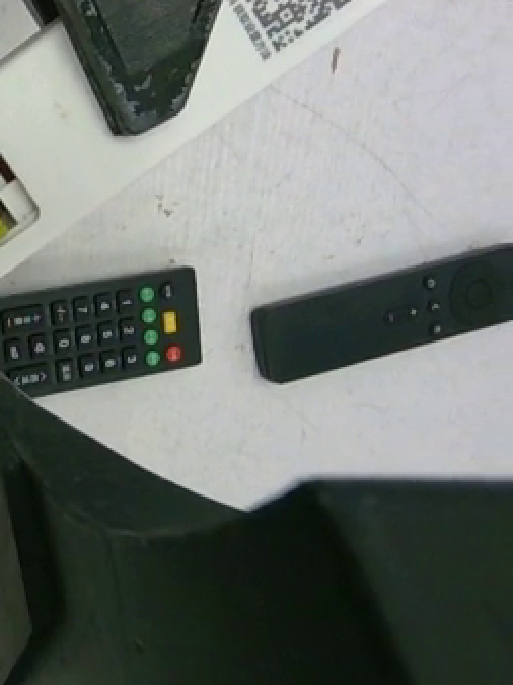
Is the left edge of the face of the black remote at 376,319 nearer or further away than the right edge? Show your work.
Normal (right, down, forward): (0.54, 0.08, -0.84)
Result: Nearer.

